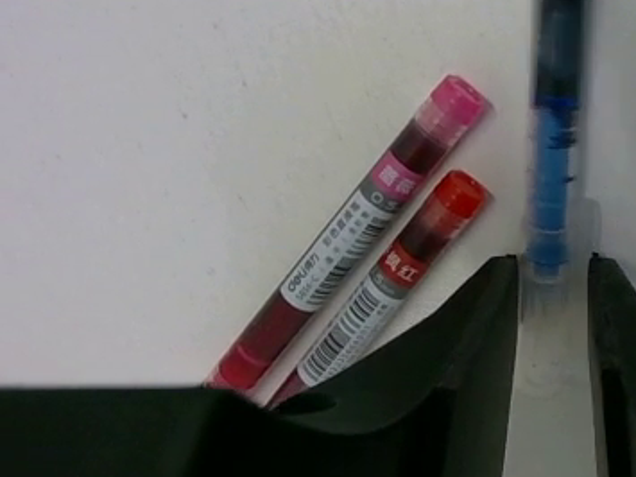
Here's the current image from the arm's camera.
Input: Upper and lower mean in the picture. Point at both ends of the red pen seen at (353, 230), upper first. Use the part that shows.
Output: (471, 86) and (220, 393)
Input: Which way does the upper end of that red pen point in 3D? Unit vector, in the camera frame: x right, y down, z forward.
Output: x=0.51, y=-0.68, z=-0.53
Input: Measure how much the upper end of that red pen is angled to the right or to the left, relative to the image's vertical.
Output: 39° to the right
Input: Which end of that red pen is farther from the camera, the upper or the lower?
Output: the lower end
